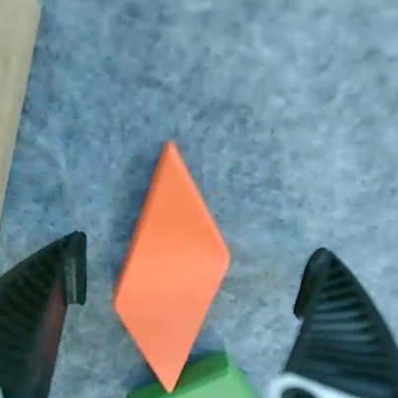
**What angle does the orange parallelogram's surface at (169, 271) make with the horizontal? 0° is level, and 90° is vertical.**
0 degrees

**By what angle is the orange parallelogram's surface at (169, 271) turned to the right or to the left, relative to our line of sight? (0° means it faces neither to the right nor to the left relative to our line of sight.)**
6 degrees to the right

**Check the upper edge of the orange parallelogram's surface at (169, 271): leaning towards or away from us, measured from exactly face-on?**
towards us

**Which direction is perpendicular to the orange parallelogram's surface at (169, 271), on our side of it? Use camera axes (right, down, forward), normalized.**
x=0.16, y=0.38, z=-0.91

